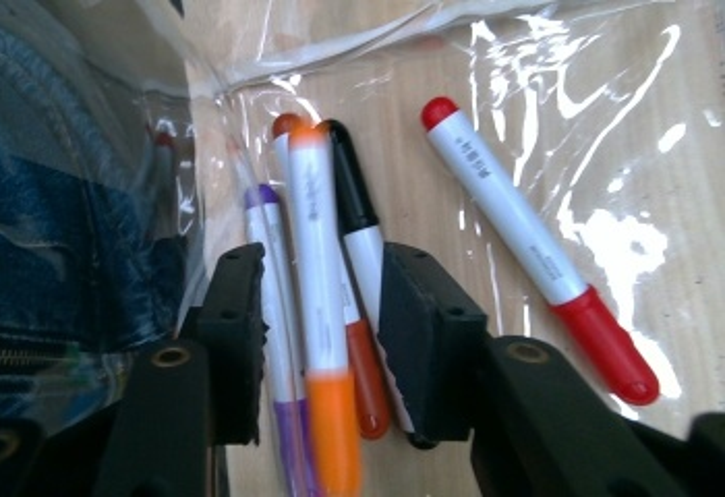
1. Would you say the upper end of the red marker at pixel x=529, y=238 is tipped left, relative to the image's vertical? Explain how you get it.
Ends: upper x=428, y=102; lower x=651, y=403
Result: Yes
